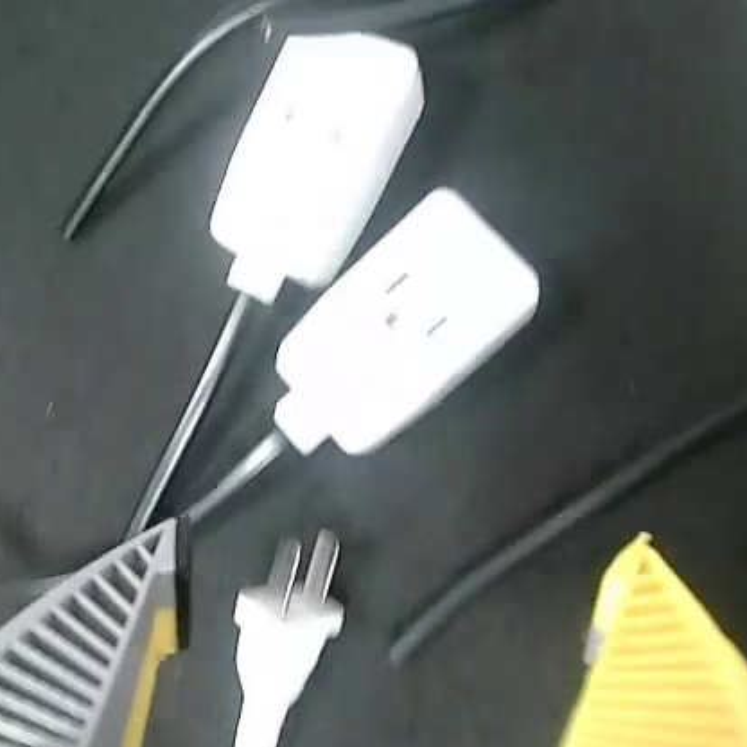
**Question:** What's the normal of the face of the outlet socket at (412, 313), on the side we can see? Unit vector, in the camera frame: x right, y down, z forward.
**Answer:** [-0.14, -0.04, -0.99]

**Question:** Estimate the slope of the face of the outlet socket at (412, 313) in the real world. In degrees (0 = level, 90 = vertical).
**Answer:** 3 deg

